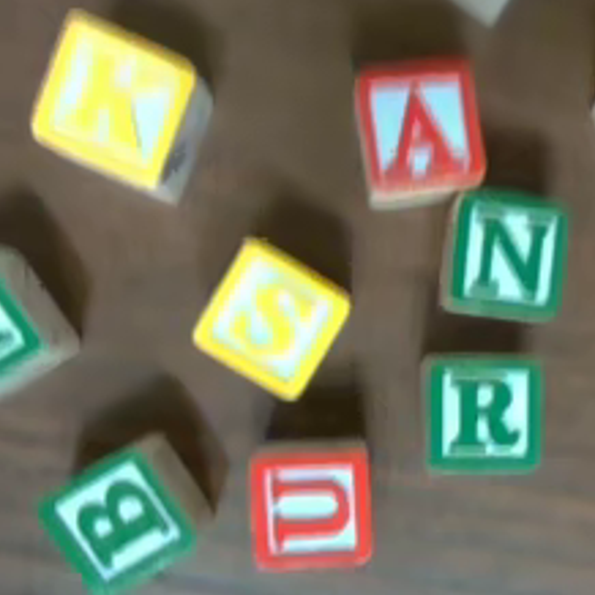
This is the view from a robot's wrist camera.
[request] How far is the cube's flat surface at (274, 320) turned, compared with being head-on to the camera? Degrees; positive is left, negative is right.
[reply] 7
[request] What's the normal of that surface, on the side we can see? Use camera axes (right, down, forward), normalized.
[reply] (-0.09, -0.01, -1.00)
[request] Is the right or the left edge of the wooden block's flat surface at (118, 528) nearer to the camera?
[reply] the right edge
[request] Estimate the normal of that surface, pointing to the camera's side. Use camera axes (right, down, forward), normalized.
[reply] (-0.08, -0.03, -1.00)
